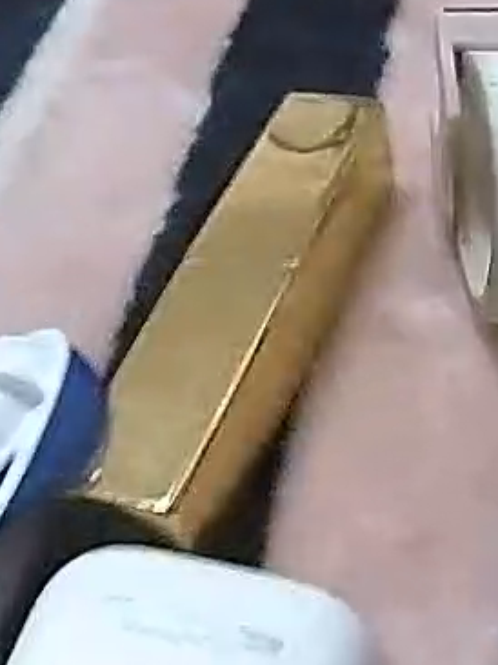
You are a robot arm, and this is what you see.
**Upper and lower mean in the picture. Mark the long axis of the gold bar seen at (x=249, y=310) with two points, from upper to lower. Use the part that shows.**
(x=362, y=93) and (x=136, y=529)

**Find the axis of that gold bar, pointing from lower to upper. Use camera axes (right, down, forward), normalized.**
[0.36, -0.71, 0.61]

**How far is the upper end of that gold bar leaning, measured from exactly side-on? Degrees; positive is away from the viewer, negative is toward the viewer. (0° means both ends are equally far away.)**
41

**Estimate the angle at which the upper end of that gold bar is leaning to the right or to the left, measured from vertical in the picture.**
To the right by 27°

